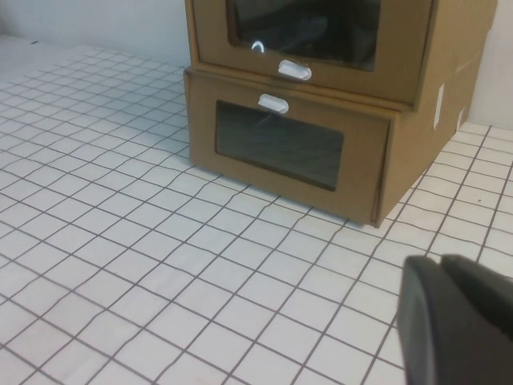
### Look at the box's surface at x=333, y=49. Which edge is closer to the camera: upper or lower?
The upper edge

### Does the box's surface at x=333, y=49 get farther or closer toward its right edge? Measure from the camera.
Closer

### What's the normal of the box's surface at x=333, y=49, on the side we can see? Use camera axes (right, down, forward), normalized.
[-0.55, 0.50, -0.67]

